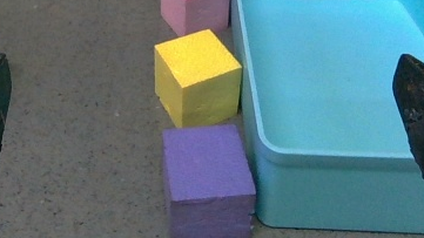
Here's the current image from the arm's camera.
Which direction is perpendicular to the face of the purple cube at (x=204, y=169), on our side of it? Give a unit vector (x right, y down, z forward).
x=0.06, y=-0.66, z=-0.75
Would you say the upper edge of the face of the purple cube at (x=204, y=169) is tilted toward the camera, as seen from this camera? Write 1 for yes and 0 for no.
0
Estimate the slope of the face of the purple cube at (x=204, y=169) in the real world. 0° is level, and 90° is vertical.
0 deg
